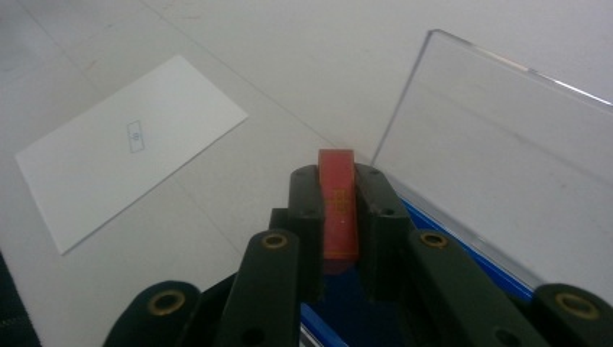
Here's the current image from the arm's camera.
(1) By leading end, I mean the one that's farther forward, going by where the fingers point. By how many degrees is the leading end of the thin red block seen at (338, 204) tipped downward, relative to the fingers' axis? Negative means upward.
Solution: -42
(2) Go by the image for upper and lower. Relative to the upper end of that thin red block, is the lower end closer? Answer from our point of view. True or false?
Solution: True.
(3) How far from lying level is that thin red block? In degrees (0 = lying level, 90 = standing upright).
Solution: 0°.
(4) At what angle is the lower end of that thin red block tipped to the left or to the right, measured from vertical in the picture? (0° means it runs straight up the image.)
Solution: 5° right.
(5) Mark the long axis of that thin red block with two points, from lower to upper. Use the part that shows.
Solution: (343, 262) and (334, 148)
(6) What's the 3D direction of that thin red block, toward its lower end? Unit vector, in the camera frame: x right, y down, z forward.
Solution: [0.02, 0.86, -0.50]
